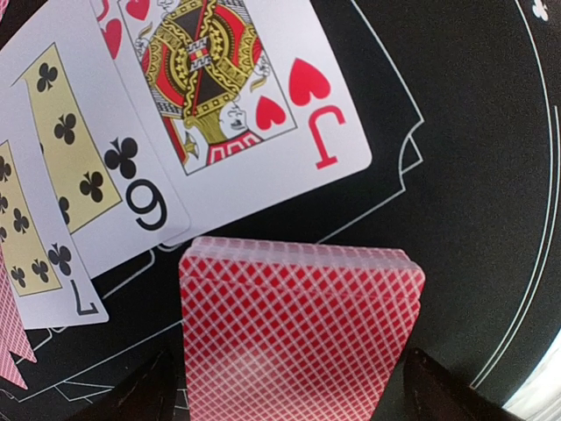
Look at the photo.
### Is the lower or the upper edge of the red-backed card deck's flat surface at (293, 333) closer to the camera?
The upper edge.

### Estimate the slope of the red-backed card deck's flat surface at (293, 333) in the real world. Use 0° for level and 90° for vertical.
1 degree.

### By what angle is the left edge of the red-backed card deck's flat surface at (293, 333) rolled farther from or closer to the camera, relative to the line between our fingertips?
Closer to the camera by 2 degrees.

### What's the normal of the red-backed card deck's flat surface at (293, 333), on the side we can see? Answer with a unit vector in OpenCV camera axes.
(0.00, 0.26, -0.97)

